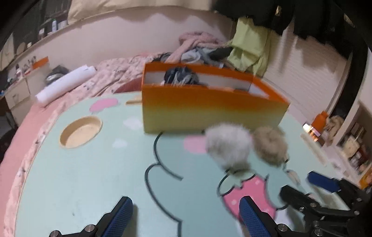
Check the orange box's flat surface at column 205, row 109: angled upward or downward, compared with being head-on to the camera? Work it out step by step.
Normal (right, down, forward): [0.21, 0.59, -0.78]
Result: down
